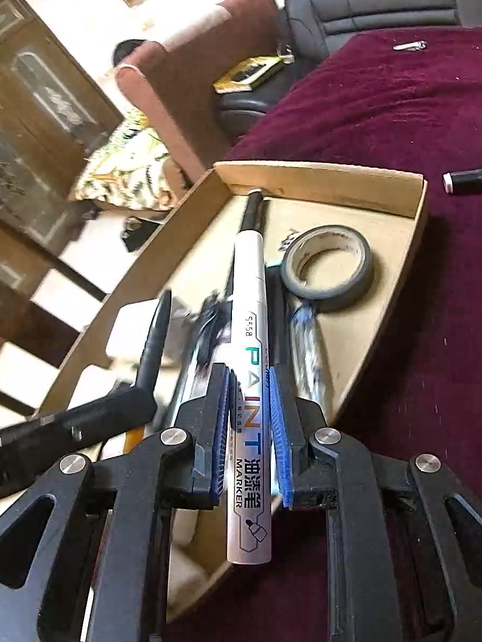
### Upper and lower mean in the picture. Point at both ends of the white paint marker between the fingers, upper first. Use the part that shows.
(248, 229) and (250, 565)

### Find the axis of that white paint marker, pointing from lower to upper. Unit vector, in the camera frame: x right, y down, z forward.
(0.01, -0.85, 0.53)

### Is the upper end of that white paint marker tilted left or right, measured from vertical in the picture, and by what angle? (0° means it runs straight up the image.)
0 deg

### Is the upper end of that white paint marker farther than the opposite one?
yes

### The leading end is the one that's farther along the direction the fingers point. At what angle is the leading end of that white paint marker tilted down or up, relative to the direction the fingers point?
up by 39 deg

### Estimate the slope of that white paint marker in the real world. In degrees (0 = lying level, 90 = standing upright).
1 deg

